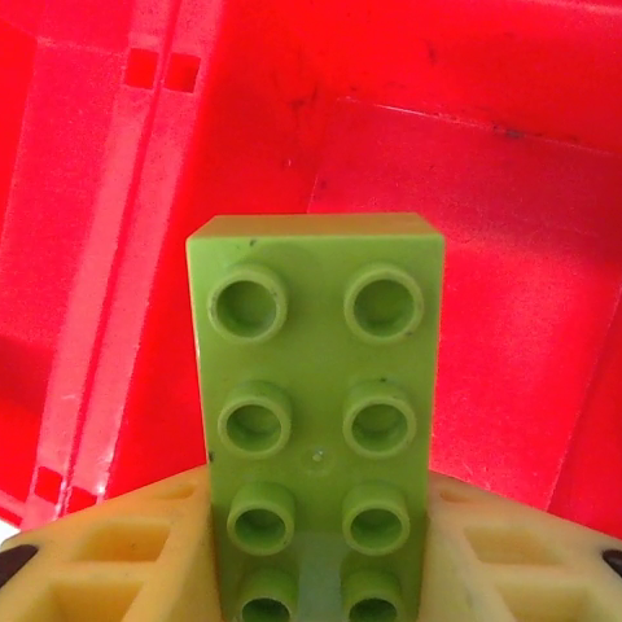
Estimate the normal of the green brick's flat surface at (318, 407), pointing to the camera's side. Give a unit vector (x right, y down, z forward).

x=-0.03, y=0.27, z=-0.96

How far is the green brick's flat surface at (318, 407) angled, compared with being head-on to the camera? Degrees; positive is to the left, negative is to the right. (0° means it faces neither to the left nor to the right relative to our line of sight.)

1

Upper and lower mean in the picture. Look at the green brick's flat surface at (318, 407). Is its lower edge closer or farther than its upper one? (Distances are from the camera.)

Farther

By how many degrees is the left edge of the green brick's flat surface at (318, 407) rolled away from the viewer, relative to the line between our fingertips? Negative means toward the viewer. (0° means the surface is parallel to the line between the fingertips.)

1

